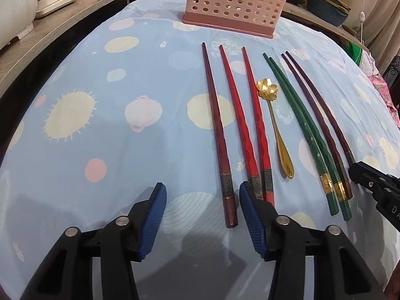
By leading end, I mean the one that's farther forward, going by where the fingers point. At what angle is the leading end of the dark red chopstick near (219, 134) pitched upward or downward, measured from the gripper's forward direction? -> Up by 41 deg
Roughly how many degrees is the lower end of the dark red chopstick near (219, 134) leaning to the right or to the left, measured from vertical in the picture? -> Right by 9 deg
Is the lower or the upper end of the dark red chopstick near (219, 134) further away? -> Upper
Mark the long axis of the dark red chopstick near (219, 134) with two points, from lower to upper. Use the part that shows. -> (232, 227) and (203, 42)
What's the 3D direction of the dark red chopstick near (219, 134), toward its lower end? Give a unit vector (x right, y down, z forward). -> [0.07, 0.87, -0.49]
